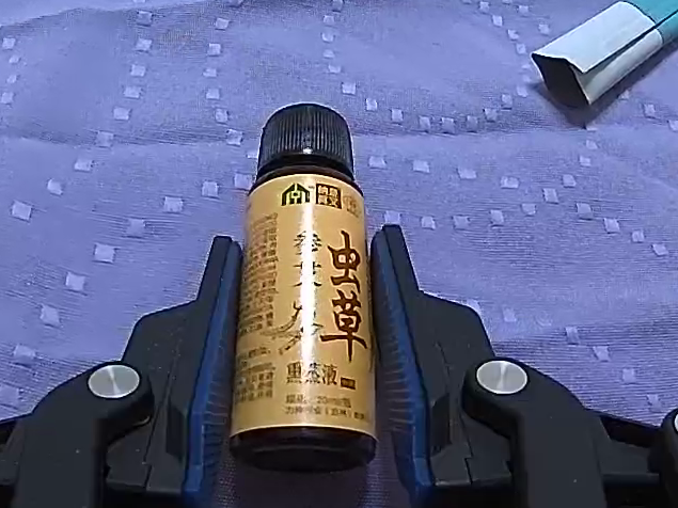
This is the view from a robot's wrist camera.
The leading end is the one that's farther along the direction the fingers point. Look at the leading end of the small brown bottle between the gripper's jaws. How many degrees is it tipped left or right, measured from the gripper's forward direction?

right by 2°

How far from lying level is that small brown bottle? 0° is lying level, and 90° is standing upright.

5°

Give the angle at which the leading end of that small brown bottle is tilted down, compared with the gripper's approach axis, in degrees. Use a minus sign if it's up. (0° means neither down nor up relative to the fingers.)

-29

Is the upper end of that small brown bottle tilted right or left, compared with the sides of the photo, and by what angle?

right by 2°

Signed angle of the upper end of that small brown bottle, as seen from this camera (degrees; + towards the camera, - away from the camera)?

-31

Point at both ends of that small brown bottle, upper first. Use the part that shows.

(310, 105) and (300, 471)

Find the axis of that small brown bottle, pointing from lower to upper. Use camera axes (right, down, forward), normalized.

(-0.01, -0.85, 0.52)

